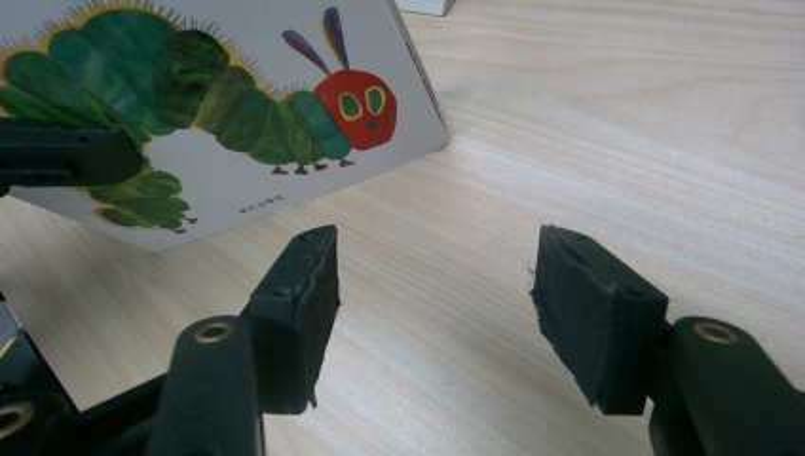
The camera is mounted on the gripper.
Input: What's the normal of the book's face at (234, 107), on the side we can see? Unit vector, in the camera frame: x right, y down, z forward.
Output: (0.15, 0.85, -0.50)
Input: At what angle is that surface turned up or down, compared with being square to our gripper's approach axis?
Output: Down by 42°.
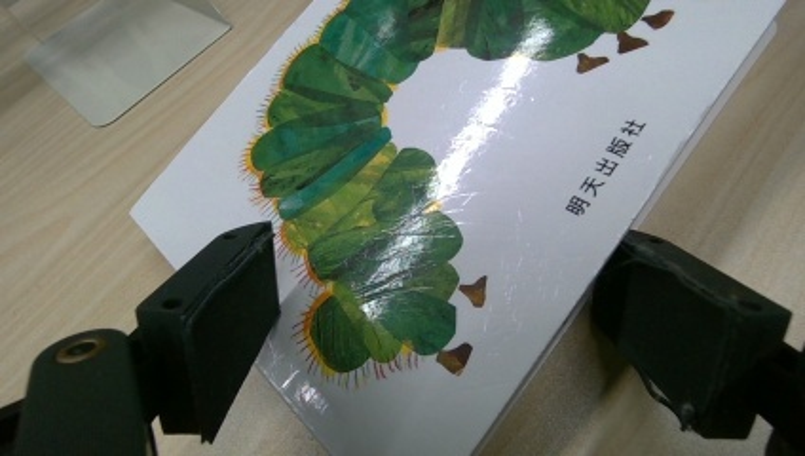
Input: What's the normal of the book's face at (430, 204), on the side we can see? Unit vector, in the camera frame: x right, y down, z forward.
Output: (-0.31, -0.36, -0.88)
